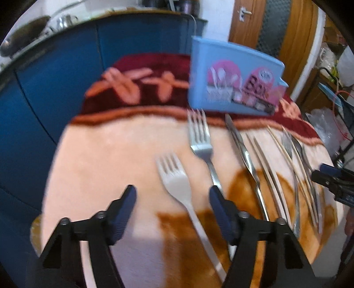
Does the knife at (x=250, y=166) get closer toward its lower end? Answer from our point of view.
Yes
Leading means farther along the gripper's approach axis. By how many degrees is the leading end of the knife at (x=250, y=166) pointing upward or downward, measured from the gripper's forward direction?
43° up
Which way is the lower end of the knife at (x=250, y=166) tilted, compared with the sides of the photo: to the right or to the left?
Right
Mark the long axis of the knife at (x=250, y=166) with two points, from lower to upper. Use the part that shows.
(x=267, y=221) and (x=225, y=114)
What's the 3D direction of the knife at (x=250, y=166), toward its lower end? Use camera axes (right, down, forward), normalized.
x=0.17, y=0.81, z=-0.56
